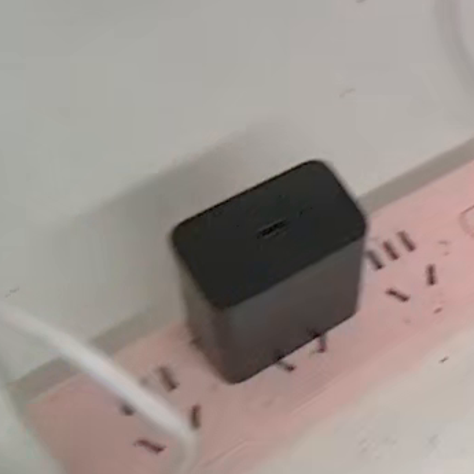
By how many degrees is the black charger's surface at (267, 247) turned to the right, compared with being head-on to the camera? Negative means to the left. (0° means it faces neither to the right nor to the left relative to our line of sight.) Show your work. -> Normal (right, down, forward): x=-0.05, y=-0.48, z=-0.88
Result: -2
